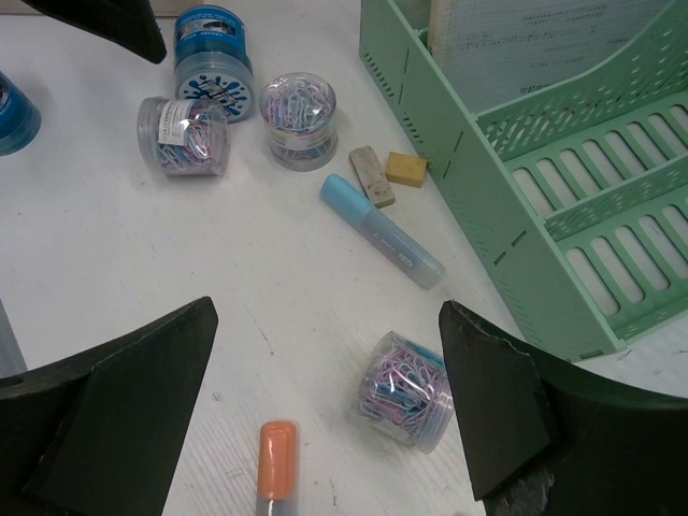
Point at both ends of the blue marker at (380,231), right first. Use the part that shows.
(437,282) and (324,181)
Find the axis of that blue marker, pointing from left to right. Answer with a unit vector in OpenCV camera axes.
(0.72, 0.66, -0.22)
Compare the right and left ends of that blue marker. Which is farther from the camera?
The left end.
